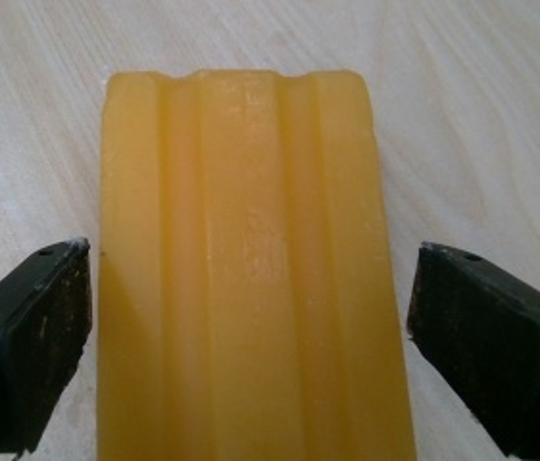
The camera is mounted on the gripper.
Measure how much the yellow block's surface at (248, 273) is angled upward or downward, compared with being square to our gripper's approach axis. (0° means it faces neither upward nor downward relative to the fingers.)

29 degrees up

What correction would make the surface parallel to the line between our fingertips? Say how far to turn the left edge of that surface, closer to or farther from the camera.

turn it 1 degree farther from the camera

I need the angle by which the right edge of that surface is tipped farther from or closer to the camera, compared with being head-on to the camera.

7 degrees farther

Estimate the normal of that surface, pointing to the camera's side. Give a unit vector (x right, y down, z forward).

(0.17, -0.19, -0.97)

